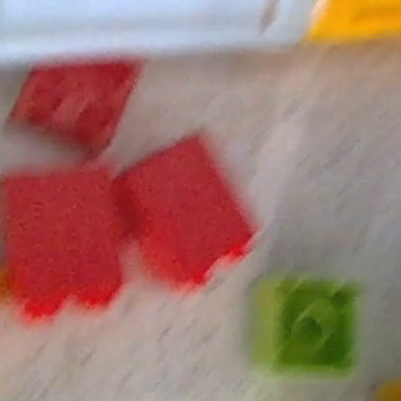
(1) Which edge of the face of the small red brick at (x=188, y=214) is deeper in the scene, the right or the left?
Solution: the right edge
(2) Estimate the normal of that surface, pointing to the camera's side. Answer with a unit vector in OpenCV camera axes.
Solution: (0.35, -0.10, -0.93)
